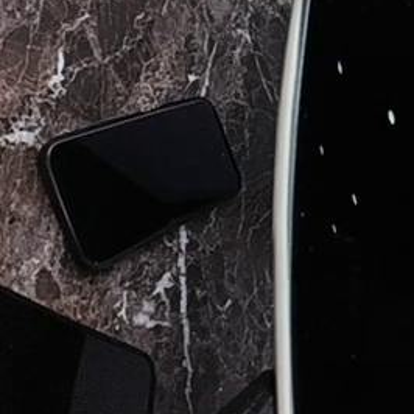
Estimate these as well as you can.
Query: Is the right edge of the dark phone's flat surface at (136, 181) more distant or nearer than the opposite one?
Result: more distant
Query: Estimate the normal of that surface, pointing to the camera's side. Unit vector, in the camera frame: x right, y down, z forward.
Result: [0.67, -0.18, -0.72]
